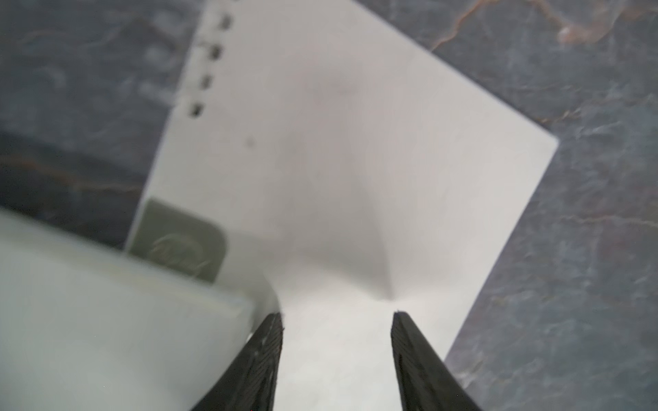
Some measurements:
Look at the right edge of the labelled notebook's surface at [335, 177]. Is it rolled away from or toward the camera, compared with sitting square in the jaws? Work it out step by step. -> Normal (right, down, forward): [0.13, 0.21, -0.97]
Line between the fingertips: [1.00, 0.00, -0.02]
Result: Away from the camera.
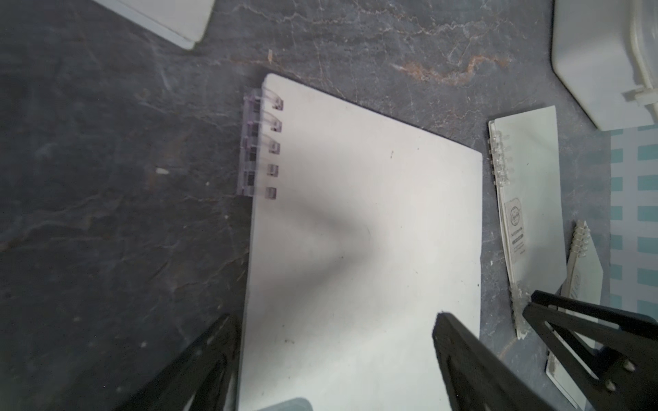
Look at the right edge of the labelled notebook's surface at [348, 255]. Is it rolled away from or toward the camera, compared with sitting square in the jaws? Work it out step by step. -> Normal (right, down, forward): [0.49, 0.00, -0.87]
Line between the fingertips: [1.00, 0.00, -0.02]
Result: Away from the camera.
